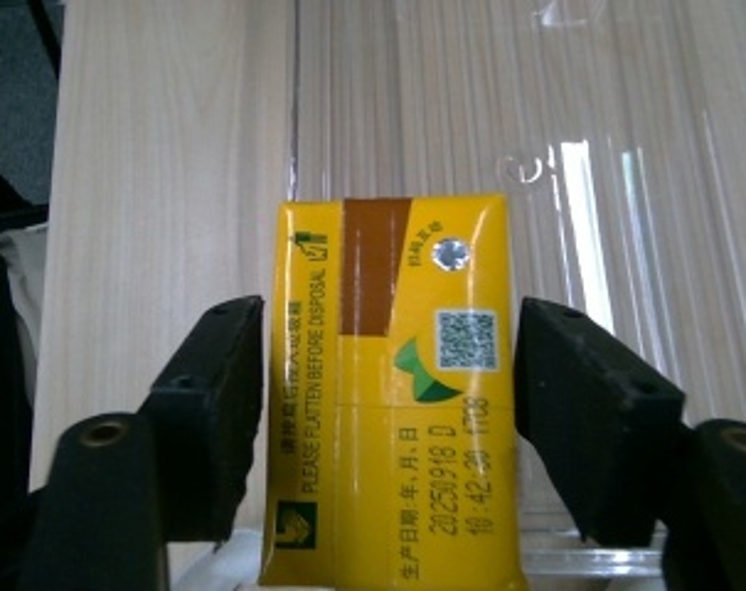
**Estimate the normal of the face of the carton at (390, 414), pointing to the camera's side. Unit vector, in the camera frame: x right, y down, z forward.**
[-0.05, -0.24, -0.97]

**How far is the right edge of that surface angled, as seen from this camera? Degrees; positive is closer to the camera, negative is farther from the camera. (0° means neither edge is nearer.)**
1

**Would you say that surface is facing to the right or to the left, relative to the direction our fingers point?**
left

